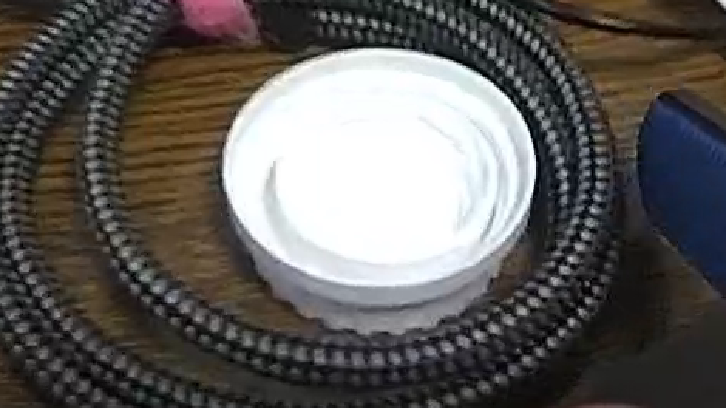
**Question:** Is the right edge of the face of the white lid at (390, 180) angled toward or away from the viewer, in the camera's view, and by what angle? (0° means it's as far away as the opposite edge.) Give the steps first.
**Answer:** Normal (right, down, forward): x=0.03, y=-0.58, z=-0.82
Result: Away by 4 deg

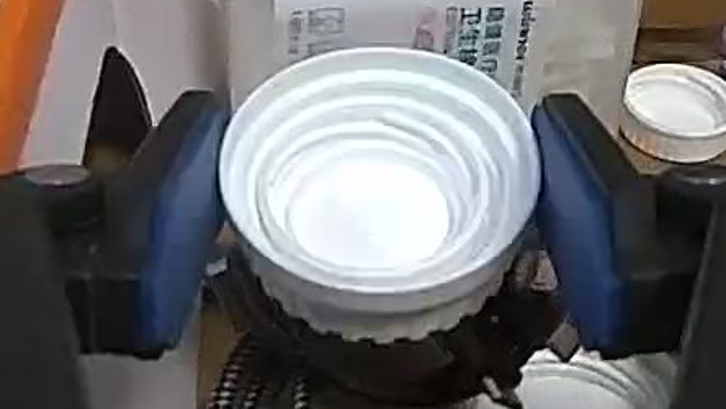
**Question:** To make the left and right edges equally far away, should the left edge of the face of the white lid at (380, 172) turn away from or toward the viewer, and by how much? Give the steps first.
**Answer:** Normal (right, down, forward): x=0.04, y=-0.44, z=-0.90
Result: Turn it away from the viewer by 3 deg

